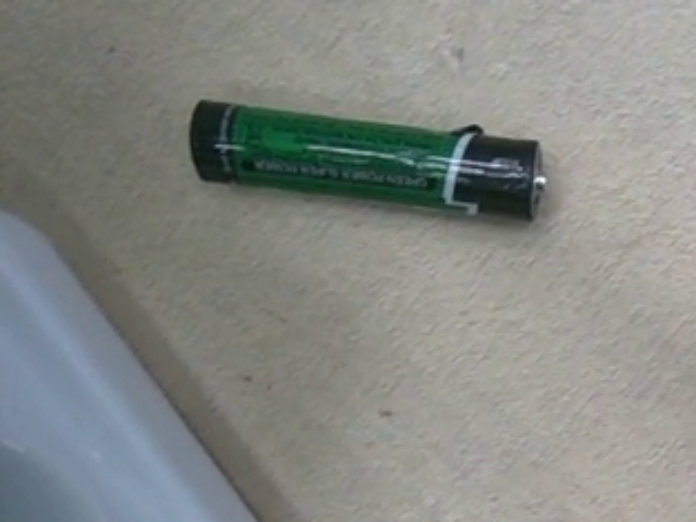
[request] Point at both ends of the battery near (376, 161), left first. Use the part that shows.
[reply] (189, 136) and (546, 185)
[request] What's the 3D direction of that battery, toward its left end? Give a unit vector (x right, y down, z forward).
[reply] x=-0.95, y=-0.09, z=0.29
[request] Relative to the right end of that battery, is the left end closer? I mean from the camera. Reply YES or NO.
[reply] NO
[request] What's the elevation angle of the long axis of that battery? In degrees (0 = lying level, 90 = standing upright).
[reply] 1°
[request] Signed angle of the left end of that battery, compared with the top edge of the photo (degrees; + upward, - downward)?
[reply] 8
